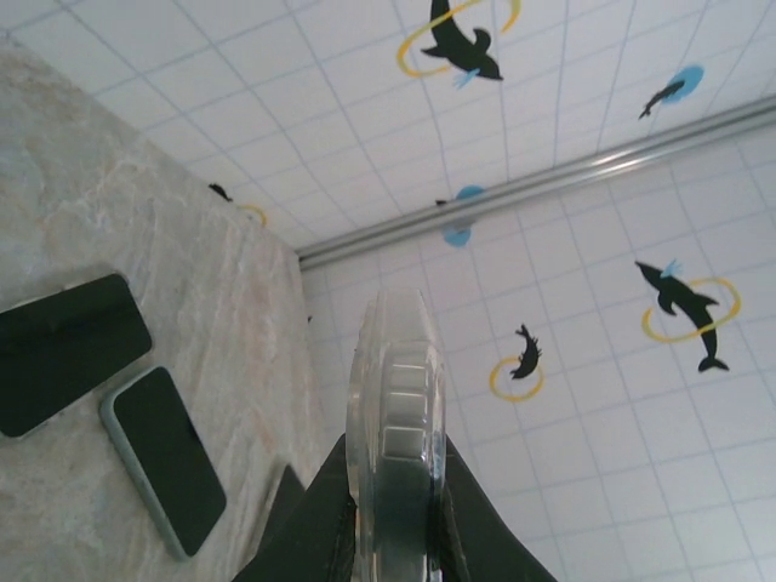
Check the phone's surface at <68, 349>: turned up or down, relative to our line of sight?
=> up
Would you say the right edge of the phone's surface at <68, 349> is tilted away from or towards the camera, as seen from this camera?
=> away from the camera
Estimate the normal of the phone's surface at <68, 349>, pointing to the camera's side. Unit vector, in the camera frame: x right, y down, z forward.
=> [0.95, -0.26, -0.19]
